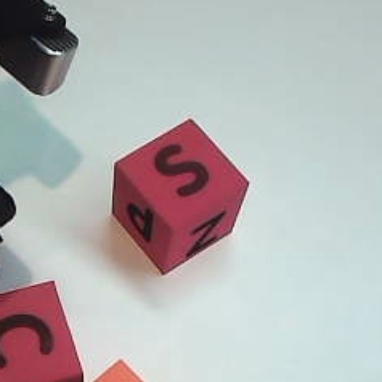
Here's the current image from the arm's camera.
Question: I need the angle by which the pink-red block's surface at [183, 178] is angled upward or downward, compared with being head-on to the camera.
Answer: 34 deg up

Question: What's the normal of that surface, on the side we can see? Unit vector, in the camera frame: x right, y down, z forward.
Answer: x=0.11, y=-0.54, z=-0.84

